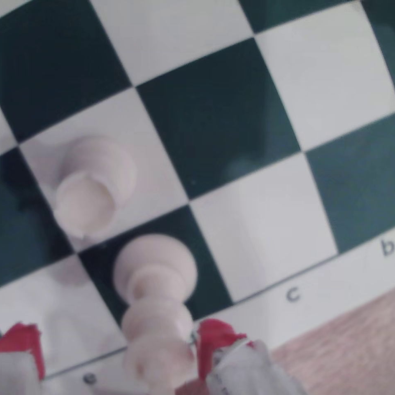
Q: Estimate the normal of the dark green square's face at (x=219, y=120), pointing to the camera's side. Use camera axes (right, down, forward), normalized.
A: (0.11, 0.28, -0.95)
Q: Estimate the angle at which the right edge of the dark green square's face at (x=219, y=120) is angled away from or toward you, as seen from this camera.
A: away by 9 degrees
